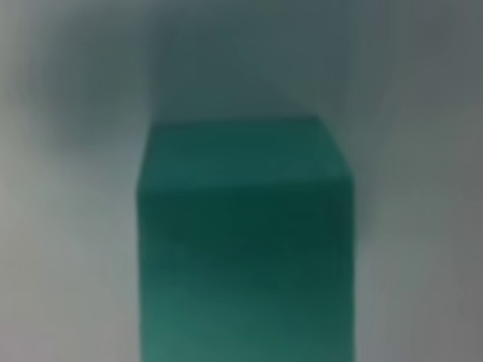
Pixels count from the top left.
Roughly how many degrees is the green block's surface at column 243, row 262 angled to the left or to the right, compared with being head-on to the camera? 5° right.
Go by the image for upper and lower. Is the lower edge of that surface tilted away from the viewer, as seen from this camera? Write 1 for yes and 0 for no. 1
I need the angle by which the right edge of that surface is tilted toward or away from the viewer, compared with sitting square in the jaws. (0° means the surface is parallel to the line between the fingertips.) 0°.
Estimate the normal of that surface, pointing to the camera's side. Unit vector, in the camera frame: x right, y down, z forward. (0.08, 0.16, -0.98)
